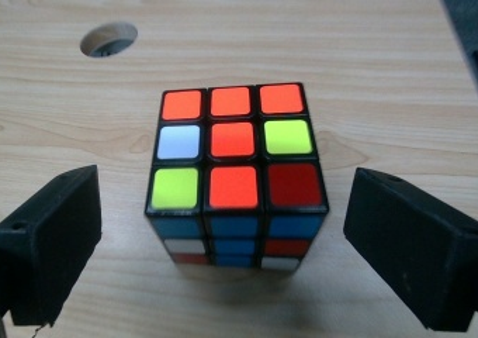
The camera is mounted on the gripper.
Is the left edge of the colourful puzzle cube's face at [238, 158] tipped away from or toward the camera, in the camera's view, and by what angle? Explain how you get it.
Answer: Normal (right, down, forward): [0.00, -0.56, -0.83]
Result: 0°
